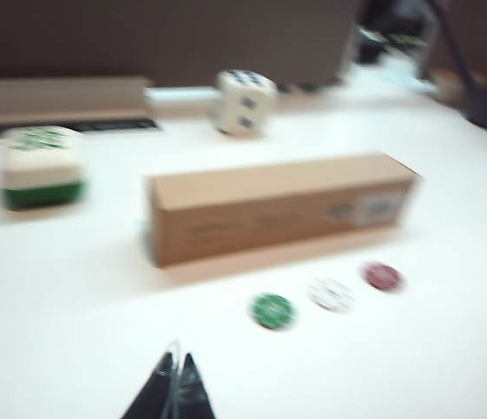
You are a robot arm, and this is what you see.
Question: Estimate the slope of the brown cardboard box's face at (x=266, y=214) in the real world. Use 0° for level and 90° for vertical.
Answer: 88 degrees

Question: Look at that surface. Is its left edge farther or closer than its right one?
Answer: Closer

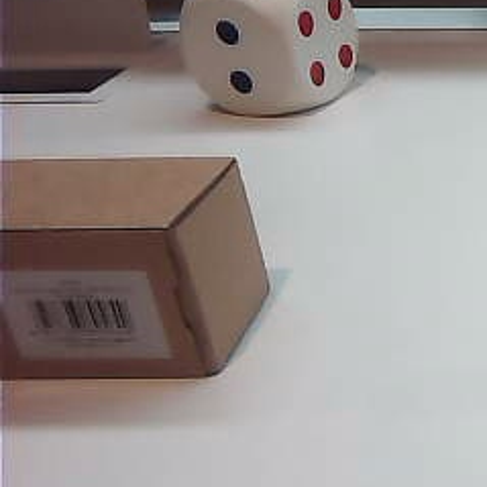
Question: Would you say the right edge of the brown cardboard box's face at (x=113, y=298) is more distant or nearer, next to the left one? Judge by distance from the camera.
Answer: Nearer

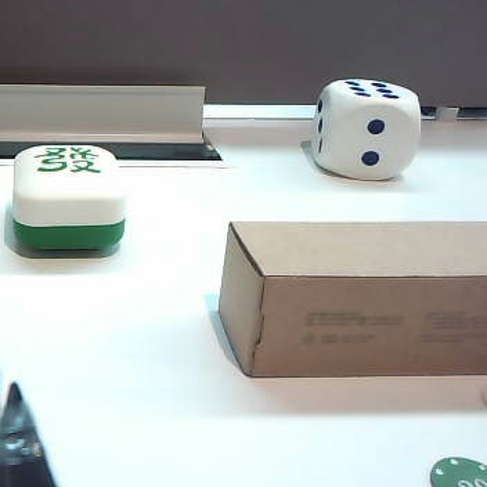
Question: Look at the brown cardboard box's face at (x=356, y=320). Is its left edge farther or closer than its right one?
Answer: Closer

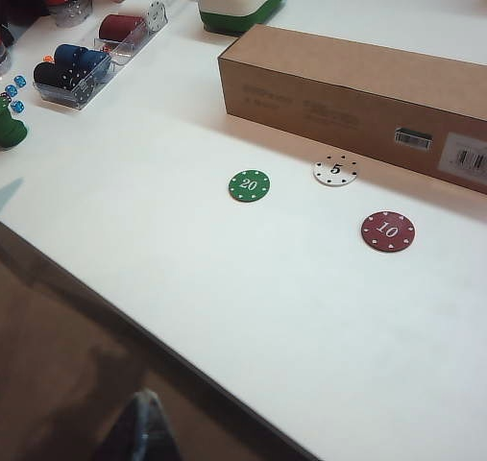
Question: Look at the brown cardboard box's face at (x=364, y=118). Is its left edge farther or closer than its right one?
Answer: Farther

